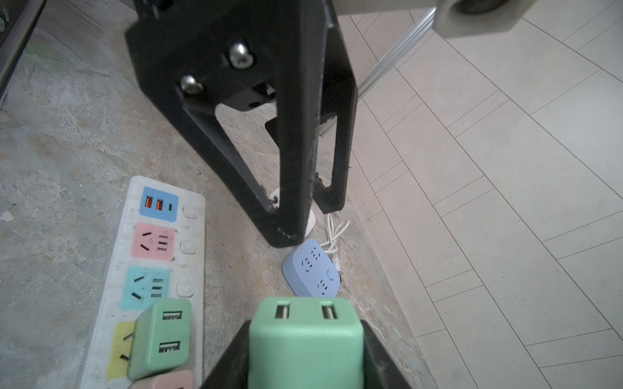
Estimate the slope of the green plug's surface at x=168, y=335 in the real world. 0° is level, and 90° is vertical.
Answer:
2 deg
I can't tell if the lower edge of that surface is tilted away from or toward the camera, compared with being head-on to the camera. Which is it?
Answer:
Toward
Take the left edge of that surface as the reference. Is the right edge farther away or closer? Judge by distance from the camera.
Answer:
Farther away
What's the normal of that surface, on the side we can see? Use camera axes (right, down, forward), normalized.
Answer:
x=0.69, y=-0.54, z=-0.48
